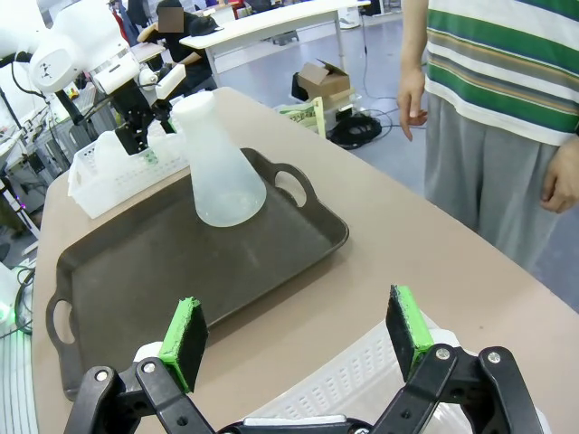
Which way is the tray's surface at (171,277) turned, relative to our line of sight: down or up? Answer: up
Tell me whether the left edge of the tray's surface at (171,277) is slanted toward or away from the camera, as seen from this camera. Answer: away
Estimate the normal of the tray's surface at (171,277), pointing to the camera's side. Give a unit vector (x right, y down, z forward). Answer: (-0.21, -0.71, -0.68)
